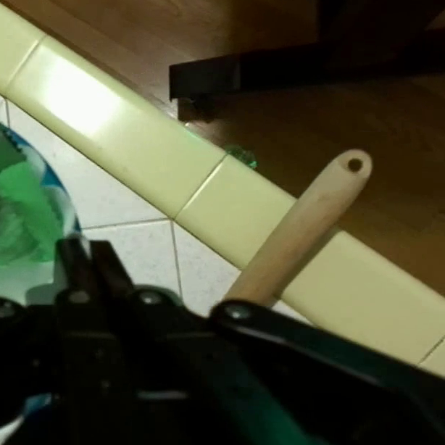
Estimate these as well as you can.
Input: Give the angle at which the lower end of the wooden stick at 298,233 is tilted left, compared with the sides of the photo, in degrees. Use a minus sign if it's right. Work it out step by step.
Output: Ends: lower 238,307; upper 364,152
Result: 39
